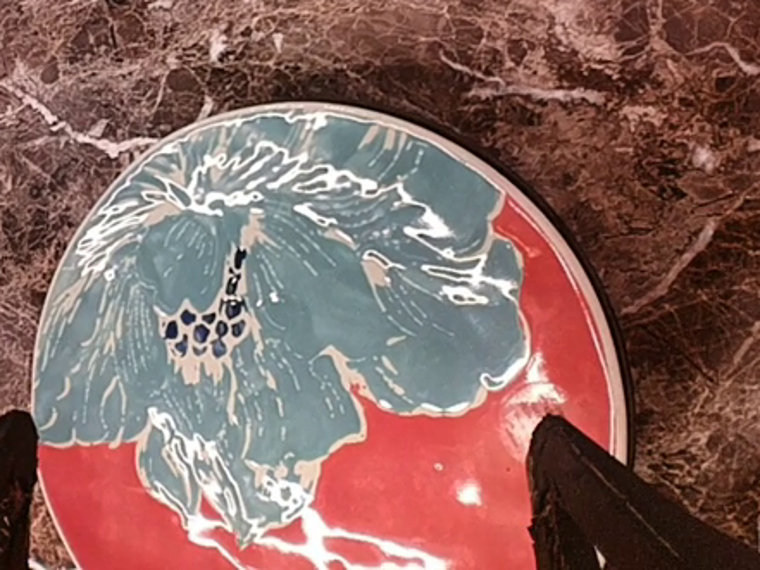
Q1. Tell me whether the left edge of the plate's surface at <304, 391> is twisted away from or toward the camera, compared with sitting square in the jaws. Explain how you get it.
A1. Normal (right, down, forward): x=-0.33, y=-0.01, z=-0.95
Line between the fingertips: x=0.99, y=-0.02, z=0.16
Result: away from the camera

